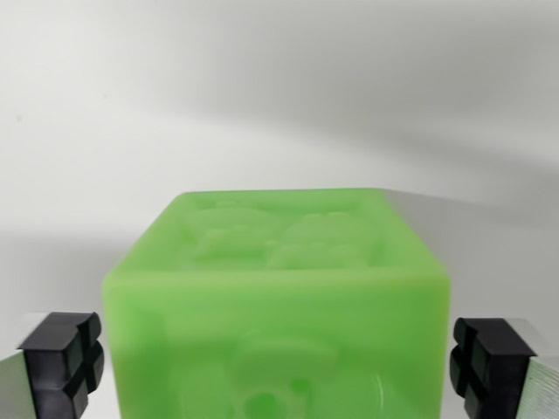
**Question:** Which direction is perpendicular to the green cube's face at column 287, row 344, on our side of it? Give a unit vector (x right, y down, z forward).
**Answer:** (-0.01, 0.27, -0.96)

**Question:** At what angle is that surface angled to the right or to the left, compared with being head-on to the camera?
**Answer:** 1 degree right.

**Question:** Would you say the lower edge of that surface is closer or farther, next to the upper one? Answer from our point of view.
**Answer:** Farther.

